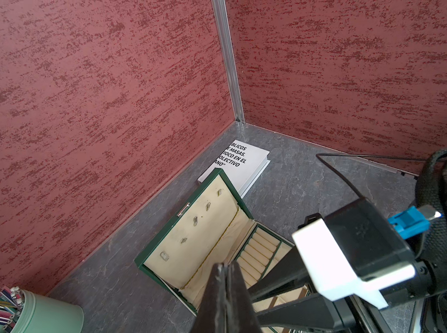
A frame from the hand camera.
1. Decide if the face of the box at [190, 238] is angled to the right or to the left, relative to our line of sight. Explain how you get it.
Normal (right, down, forward): x=0.62, y=0.06, z=-0.78
Result: Right.
